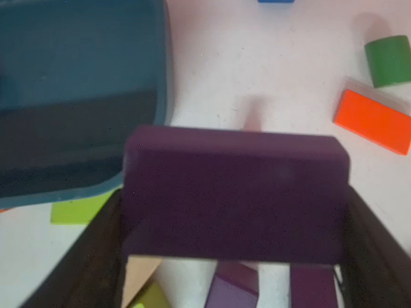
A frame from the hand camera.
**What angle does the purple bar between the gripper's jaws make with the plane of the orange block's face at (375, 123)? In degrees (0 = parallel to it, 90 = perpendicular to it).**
9 degrees

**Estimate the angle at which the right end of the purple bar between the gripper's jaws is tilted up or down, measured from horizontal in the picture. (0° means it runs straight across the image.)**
down by 3 degrees

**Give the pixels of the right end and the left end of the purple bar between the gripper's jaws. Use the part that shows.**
(353, 205) and (117, 191)

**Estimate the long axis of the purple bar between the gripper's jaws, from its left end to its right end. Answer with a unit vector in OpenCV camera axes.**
x=1.00, y=0.07, z=-0.01

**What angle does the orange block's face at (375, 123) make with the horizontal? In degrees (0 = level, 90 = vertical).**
4 degrees

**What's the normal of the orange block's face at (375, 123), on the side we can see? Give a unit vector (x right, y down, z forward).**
x=-0.18, y=0.14, z=-0.97

